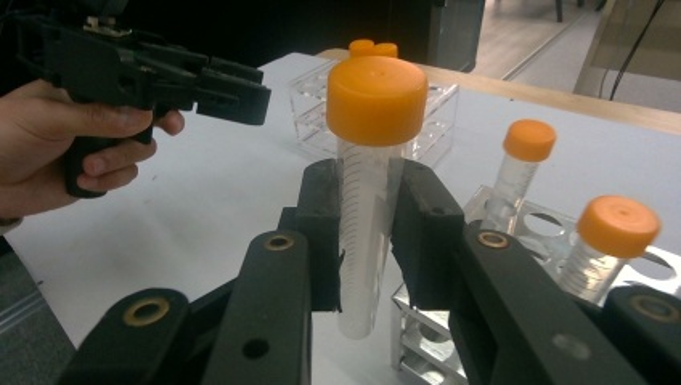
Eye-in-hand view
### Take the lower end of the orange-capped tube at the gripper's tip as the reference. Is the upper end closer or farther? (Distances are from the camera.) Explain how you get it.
Ends: upper (377, 56); lower (355, 338)
Axis, lower to upper (right, down, forward): x=0.00, y=-0.71, z=-0.70
Result: Closer.

